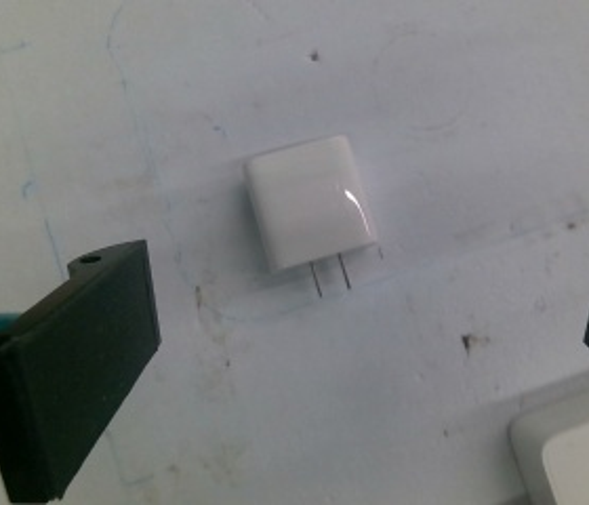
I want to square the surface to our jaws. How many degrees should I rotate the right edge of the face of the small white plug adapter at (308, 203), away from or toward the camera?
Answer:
Turn it toward the camera by 3°
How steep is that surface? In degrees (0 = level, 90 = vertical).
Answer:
0°
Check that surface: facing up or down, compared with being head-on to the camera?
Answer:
Up
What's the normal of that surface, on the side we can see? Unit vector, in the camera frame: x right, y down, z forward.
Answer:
x=-0.03, y=-0.10, z=-0.99
